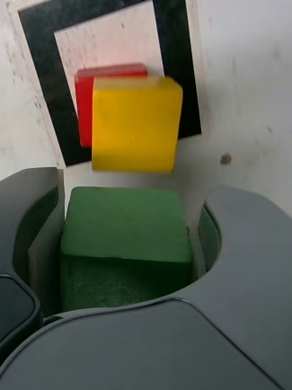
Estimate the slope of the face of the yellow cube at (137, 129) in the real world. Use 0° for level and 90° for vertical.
3°.
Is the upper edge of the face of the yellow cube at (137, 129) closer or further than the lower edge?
Closer.
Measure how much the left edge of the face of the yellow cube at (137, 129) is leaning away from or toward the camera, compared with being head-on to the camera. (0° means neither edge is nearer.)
Toward by 6°.
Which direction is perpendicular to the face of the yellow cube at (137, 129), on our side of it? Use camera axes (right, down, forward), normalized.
x=0.12, y=0.39, z=-0.91
